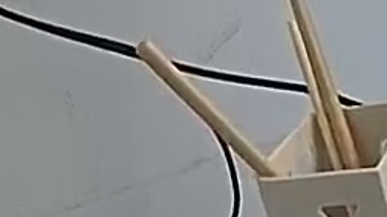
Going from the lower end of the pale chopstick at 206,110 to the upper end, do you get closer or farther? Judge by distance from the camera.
Closer.
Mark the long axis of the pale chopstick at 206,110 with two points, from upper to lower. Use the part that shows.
139,42 and 274,178
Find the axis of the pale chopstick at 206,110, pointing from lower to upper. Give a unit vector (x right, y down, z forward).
[-0.63, -0.63, -0.45]
